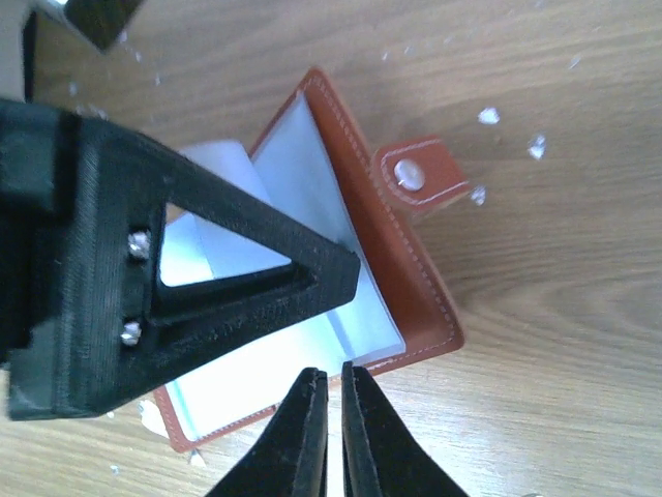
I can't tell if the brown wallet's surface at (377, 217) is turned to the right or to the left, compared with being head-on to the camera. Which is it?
left
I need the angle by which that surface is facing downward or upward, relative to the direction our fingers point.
9° up
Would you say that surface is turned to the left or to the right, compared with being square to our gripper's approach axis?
left
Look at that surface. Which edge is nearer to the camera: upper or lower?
upper
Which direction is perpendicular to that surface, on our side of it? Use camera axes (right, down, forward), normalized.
x=-0.68, y=0.22, z=-0.70
